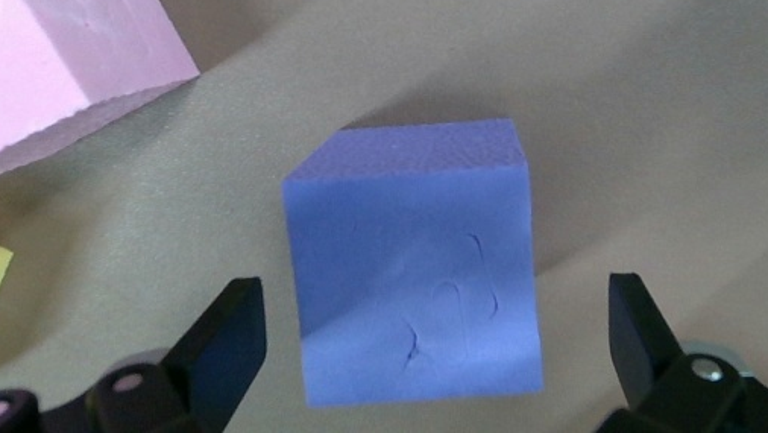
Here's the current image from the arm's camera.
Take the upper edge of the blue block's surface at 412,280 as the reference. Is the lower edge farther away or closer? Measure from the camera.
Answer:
farther away
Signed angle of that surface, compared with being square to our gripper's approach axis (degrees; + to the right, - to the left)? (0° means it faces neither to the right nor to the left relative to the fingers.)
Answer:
1
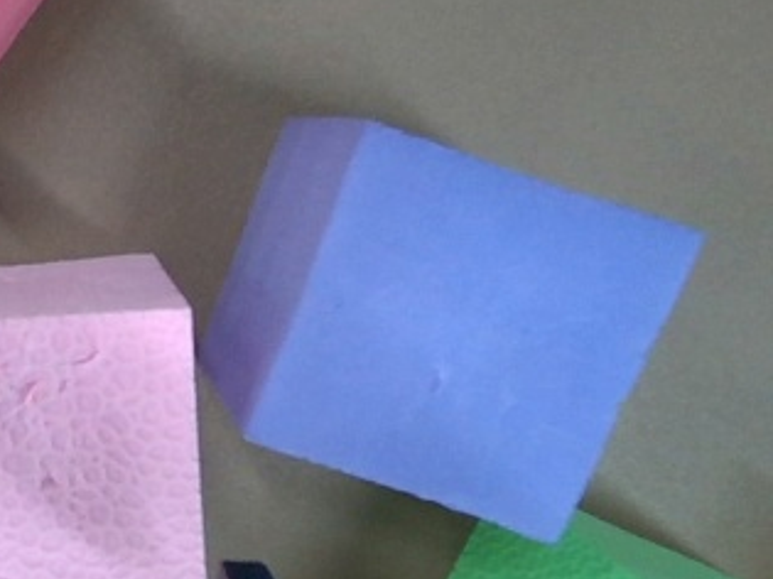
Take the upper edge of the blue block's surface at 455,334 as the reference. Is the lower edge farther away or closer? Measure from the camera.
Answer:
farther away
